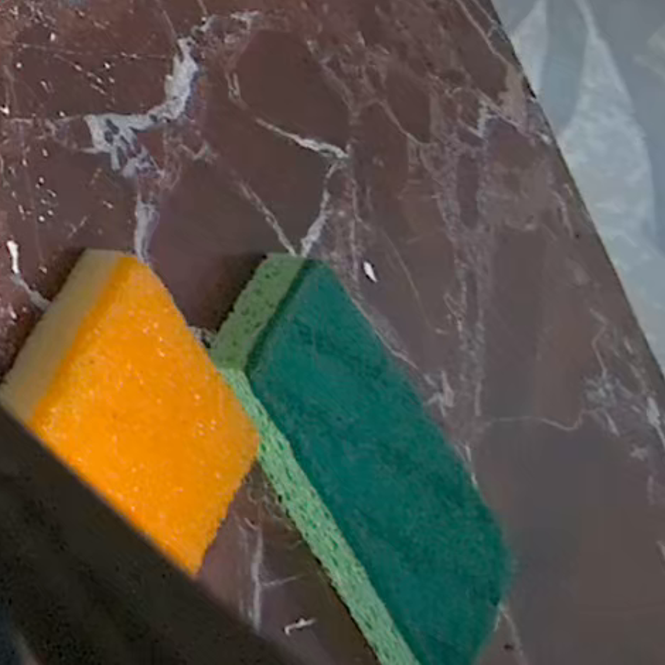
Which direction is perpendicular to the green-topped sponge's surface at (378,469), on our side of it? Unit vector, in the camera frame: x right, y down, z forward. x=0.86, y=-0.07, z=-0.50
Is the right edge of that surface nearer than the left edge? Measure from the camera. no
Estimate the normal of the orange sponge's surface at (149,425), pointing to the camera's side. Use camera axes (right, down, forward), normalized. x=0.87, y=-0.08, z=-0.49
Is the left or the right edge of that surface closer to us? the left edge
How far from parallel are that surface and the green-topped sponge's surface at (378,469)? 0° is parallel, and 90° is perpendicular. 1 deg
